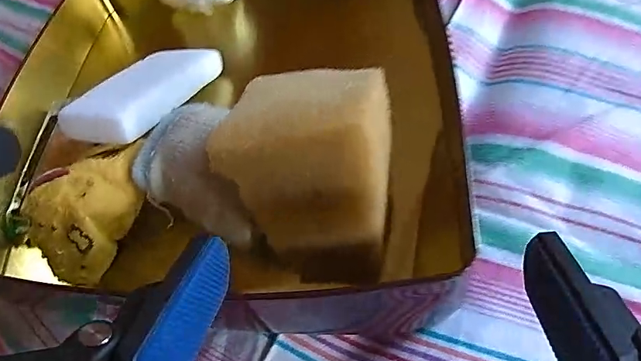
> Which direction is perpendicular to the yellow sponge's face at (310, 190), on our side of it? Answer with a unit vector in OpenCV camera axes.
(-0.12, 0.69, -0.71)
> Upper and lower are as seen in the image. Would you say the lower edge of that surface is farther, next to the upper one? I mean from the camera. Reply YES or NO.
YES
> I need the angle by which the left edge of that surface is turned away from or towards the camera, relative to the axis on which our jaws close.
away by 2 deg
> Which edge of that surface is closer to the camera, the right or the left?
right
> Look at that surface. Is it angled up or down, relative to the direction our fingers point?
down
